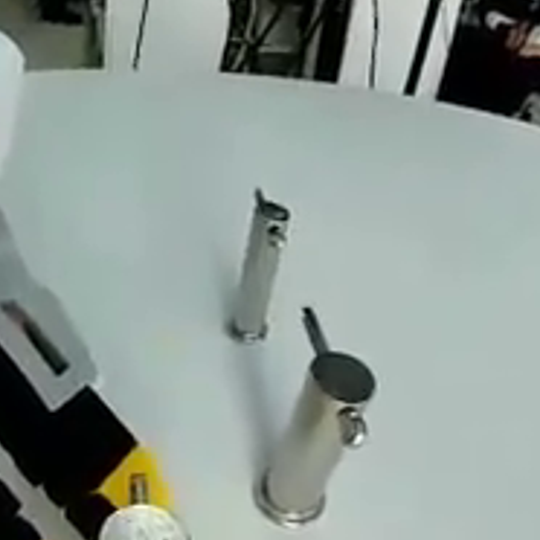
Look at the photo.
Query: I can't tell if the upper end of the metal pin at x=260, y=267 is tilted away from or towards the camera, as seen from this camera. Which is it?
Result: towards the camera
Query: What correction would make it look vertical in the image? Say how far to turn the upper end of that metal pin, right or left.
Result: turn it 13 deg left
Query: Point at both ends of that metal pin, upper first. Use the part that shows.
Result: x=276, y=194 and x=242, y=341
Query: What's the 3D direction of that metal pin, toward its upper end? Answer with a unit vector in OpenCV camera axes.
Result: x=0.20, y=-0.77, z=-0.60
